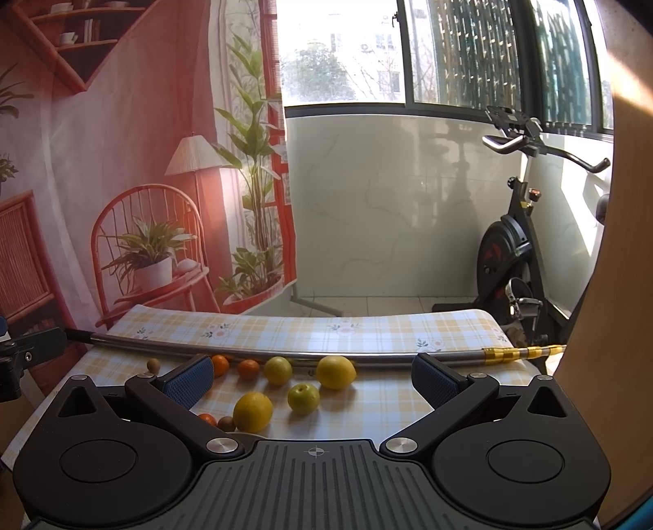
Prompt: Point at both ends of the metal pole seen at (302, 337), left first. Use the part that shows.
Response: (92, 325) and (512, 331)

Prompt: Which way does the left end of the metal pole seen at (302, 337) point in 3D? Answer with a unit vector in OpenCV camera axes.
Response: x=-1.00, y=0.01, z=0.05

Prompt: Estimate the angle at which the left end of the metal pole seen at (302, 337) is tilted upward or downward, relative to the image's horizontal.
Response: Up by 1 deg

